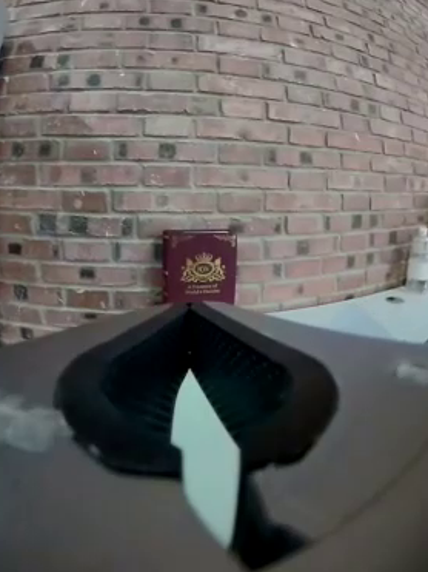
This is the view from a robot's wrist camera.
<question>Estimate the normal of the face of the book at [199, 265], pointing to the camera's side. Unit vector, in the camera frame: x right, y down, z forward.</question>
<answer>x=0.26, y=0.36, z=-0.90</answer>
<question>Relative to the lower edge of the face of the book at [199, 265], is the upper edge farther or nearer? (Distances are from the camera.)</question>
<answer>nearer</answer>
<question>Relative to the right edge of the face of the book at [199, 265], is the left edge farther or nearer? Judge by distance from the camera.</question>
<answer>nearer</answer>
